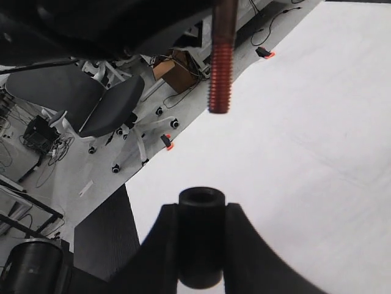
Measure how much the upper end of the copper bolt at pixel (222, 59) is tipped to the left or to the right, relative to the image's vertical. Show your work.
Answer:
Ends: upper (225, 0); lower (219, 113)
Result: right by 3 degrees
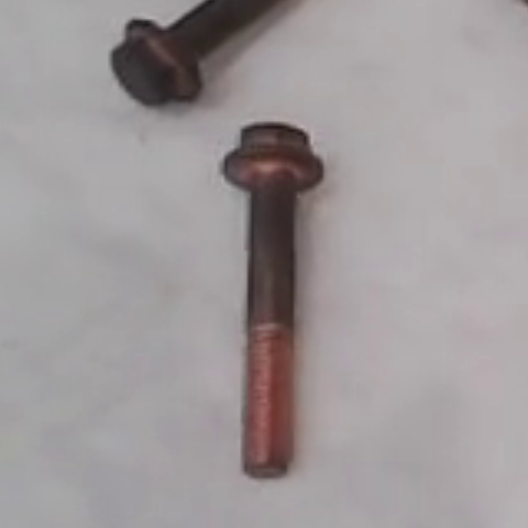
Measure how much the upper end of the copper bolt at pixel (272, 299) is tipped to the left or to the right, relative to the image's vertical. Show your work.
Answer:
Ends: upper (275, 123); lower (269, 477)
Result: right by 1 degree
